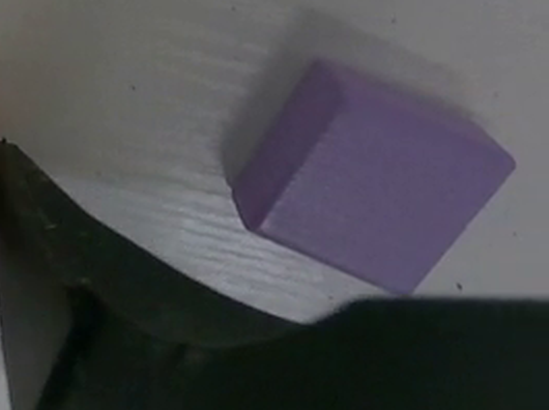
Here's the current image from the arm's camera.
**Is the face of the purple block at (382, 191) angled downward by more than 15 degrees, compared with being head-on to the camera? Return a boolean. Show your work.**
Normal (right, down, forward): (0.20, 0.48, -0.85)
Result: true

